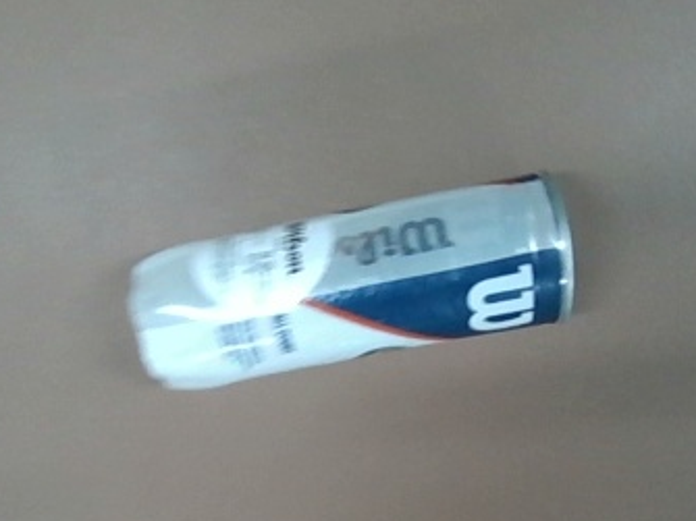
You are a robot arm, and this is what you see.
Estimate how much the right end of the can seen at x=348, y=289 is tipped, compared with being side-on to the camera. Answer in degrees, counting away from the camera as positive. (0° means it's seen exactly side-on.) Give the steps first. Ends: right x=571, y=240; left x=136, y=337
Axis, left to right (right, down, forward): x=0.98, y=-0.21, z=-0.03
Result: -3
